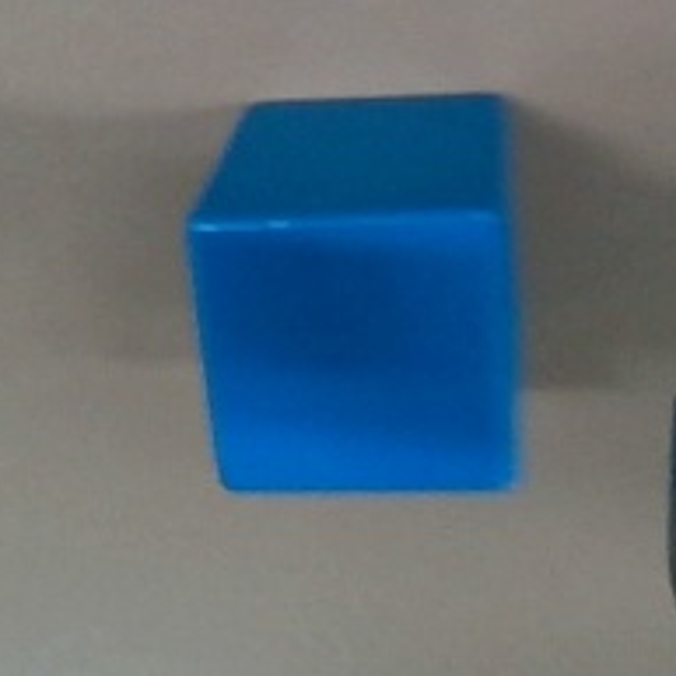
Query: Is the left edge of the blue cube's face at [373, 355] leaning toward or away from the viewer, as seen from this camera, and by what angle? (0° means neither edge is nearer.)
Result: 6° away
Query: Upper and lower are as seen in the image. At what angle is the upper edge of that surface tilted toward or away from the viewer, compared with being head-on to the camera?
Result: 32° toward
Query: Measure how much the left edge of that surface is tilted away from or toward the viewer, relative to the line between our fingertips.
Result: 6° away
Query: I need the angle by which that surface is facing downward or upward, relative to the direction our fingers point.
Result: 8° down
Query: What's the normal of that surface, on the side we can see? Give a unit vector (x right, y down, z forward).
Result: (-0.12, 0.51, -0.85)
